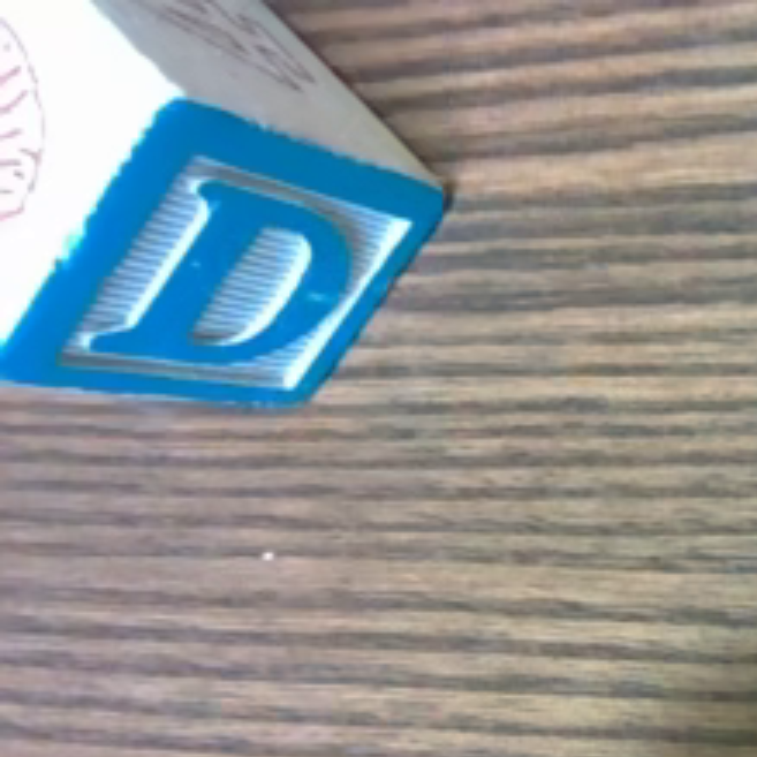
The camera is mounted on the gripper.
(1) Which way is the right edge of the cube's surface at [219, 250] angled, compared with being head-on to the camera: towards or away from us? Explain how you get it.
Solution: Normal (right, down, forward): [0.54, 0.65, -0.54]
Result: away
